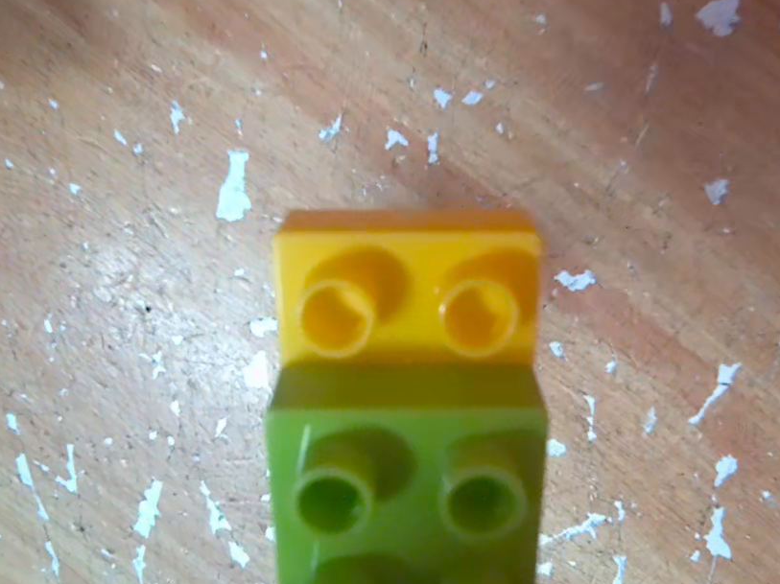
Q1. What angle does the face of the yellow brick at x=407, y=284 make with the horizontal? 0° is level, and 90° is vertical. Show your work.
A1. Normal (right, down, forward): [-0.03, 0.25, -0.97]
Up: [-0.09, 0.28, -0.96]
Result: 4°

